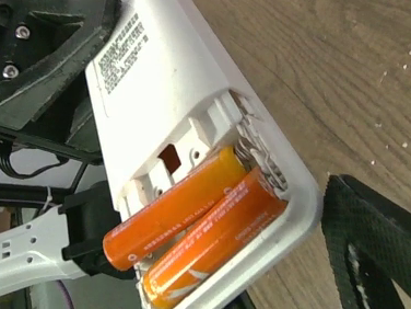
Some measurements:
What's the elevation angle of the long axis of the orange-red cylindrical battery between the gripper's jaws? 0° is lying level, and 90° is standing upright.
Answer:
24°.
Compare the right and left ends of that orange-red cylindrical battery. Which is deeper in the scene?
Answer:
Left.
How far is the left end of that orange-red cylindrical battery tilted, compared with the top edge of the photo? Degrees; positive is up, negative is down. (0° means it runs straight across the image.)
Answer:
-38
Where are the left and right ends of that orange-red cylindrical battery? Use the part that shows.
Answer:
(x=109, y=261) and (x=239, y=158)
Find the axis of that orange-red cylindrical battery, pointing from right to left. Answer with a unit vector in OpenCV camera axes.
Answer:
[-0.77, 0.61, 0.21]
